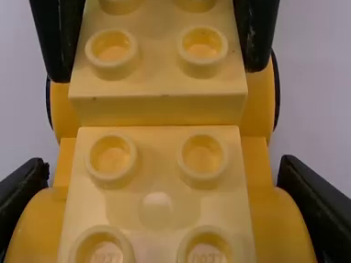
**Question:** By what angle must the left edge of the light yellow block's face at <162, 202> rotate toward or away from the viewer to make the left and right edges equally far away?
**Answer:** turn it 3 degrees toward the viewer

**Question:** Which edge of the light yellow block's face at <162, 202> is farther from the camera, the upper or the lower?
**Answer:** the upper edge

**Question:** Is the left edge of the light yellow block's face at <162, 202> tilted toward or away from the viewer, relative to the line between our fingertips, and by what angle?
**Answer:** 2 degrees away from the viewer

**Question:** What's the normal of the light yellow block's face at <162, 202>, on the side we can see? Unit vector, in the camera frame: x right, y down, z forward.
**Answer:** (-0.02, -0.40, -0.92)

